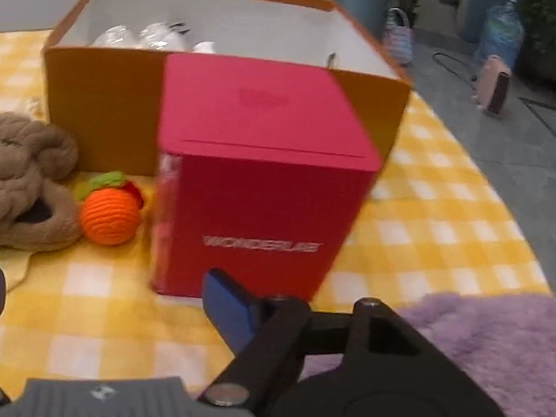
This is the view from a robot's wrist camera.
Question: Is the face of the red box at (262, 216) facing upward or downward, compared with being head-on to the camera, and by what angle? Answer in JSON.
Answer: {"direction": "down", "degrees": 47}

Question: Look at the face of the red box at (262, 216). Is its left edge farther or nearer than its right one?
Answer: nearer

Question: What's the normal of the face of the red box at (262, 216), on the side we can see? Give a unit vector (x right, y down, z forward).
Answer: x=0.14, y=0.71, z=-0.69

